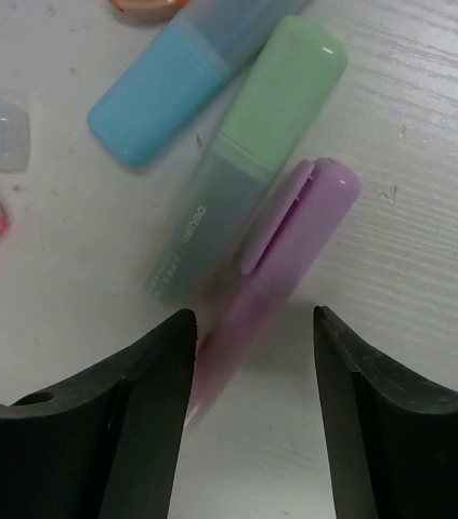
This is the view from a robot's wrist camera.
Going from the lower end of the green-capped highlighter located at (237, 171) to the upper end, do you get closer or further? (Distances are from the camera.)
Closer
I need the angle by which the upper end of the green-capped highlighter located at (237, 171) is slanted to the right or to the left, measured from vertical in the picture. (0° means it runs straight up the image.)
To the right by 29°
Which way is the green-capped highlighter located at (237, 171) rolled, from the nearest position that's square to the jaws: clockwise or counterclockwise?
Clockwise
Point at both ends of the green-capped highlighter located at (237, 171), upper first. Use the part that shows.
(318, 26) and (164, 303)
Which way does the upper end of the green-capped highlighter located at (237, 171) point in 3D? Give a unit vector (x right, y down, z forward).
(0.47, -0.81, -0.35)
